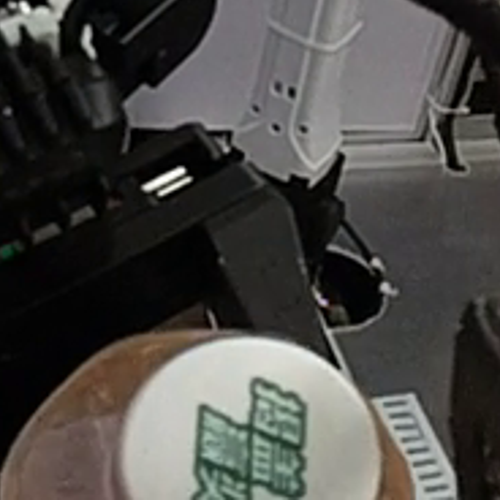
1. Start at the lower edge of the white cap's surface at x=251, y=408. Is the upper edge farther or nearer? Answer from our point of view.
farther
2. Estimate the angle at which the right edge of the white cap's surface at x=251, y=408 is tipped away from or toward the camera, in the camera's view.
away from the camera by 19°
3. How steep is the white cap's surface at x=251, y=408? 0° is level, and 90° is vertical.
15°
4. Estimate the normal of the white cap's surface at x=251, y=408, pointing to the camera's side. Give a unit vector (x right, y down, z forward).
x=0.29, y=-0.56, z=-0.78
